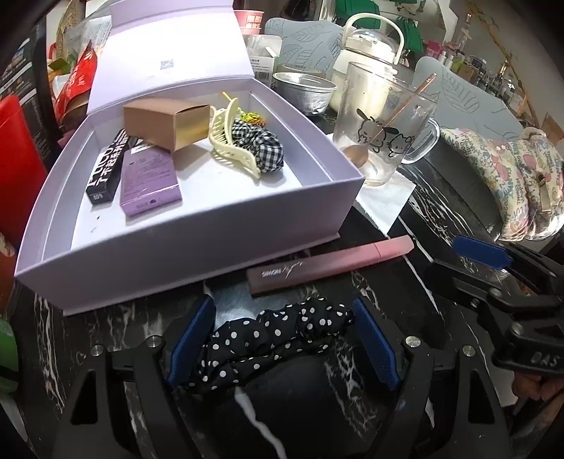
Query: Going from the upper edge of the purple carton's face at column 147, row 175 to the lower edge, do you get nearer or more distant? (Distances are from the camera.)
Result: Nearer
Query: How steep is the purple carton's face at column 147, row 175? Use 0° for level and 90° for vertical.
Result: 1 deg
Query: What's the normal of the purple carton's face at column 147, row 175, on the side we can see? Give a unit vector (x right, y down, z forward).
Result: (0.16, -0.60, -0.79)
